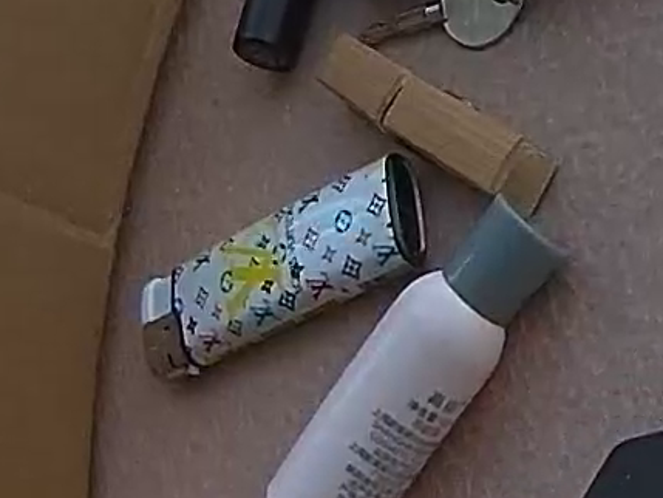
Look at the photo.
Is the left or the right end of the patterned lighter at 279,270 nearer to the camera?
Right
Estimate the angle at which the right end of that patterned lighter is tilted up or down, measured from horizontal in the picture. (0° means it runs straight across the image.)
Up by 30 deg
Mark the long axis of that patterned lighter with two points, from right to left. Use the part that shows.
421,189 and 143,352
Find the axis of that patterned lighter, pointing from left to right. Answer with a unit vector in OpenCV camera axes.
(0.73, -0.39, -0.56)
